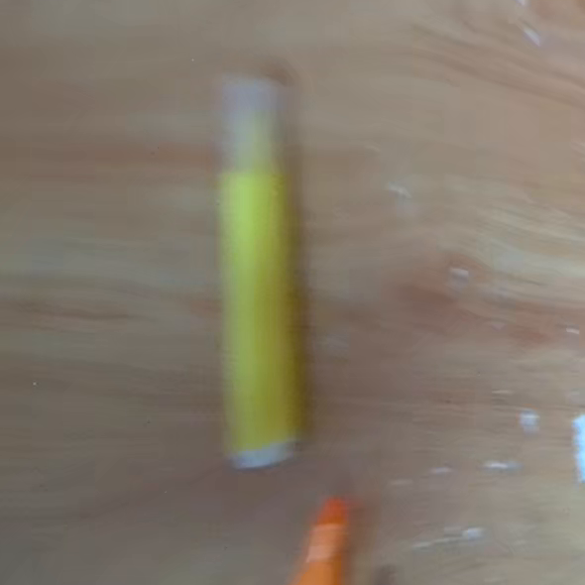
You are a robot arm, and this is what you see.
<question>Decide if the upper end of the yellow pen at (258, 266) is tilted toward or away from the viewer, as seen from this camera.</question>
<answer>away from the viewer</answer>
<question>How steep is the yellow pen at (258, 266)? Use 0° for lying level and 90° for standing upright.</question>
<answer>0°</answer>
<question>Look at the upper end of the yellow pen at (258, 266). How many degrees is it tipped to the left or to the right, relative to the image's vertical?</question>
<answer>to the left by 3°</answer>
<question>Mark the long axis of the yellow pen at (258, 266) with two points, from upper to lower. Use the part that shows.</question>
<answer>(249, 78) and (268, 465)</answer>
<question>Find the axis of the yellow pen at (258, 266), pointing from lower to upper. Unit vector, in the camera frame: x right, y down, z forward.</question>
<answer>x=-0.13, y=-0.98, z=0.17</answer>
